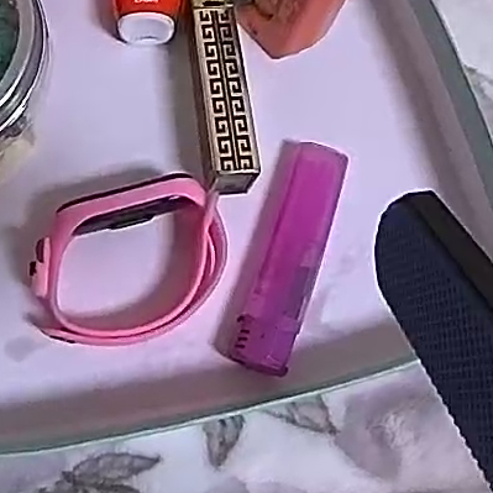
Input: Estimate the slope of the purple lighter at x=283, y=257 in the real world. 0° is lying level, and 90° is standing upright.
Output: 1°.
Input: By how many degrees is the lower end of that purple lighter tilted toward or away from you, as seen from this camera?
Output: Toward by 21°.
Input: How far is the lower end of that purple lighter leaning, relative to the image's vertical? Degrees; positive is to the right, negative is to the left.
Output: -18
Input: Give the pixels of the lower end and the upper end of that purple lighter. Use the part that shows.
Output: x=244, y=369 and x=317, y=142
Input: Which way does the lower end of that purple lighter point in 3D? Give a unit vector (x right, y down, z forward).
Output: (-0.29, 0.89, -0.35)
